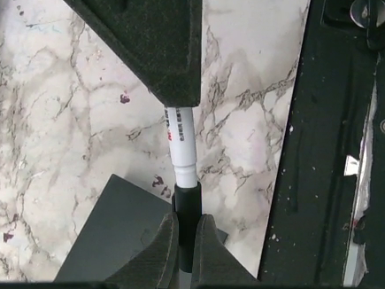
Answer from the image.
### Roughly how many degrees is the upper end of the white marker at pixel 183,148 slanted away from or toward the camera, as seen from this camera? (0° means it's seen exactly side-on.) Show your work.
Ends: upper 178,107; lower 188,188
Axis, lower to upper (right, down, forward): (-0.09, -0.91, -0.41)
Result: toward the camera by 25°

